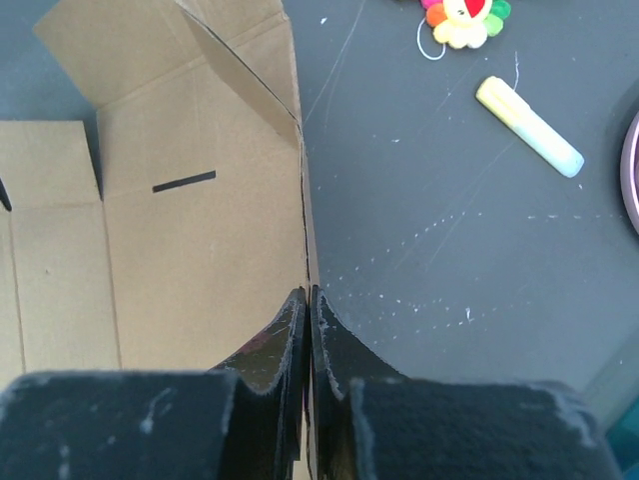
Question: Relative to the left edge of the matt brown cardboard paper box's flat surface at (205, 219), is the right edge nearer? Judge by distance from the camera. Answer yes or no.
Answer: yes

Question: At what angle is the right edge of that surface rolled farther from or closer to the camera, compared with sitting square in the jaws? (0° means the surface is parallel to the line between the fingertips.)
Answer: closer to the camera by 33 degrees

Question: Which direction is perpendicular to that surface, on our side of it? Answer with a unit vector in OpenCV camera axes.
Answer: [-0.53, 0.02, -0.85]

